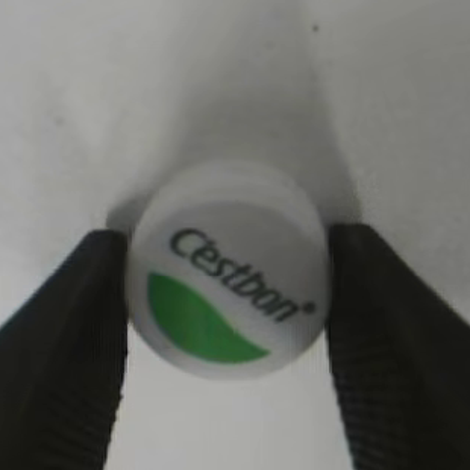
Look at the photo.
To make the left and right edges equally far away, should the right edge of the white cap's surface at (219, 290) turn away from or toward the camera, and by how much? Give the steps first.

Normal (right, down, forward): x=-0.09, y=0.40, z=-0.91
Result: Turn it away from the camera by 7 degrees.

